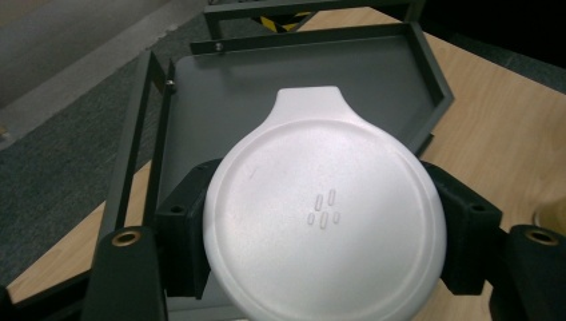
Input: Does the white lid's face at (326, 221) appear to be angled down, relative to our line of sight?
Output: No
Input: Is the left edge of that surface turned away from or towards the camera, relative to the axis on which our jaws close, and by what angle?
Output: 3° away
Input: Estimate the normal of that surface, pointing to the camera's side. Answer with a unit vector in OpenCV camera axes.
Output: [-0.05, -0.42, -0.91]
